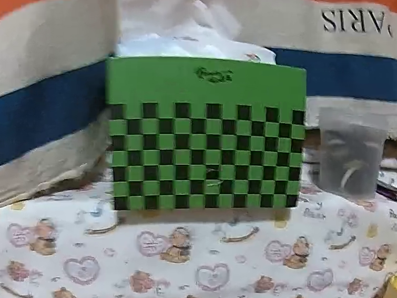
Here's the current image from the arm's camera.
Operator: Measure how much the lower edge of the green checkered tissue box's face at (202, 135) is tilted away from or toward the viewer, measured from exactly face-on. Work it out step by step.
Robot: Normal (right, down, forward): x=0.19, y=0.13, z=-0.97
Result: away from the viewer by 5°
